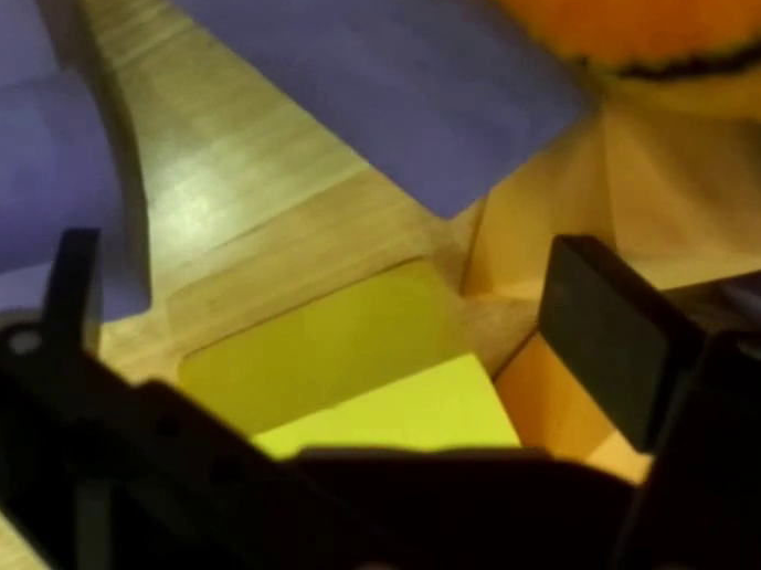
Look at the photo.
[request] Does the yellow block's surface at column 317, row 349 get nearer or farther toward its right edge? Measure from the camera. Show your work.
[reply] Normal (right, down, forward): [-0.32, -0.63, -0.71]
Result: Nearer.
